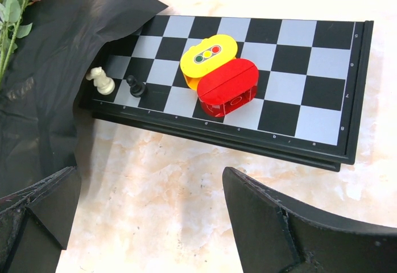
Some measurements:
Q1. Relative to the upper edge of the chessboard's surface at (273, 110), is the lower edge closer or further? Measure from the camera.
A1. Closer.

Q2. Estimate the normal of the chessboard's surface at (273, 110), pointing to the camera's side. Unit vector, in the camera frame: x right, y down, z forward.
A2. (-0.14, -0.31, -0.94)

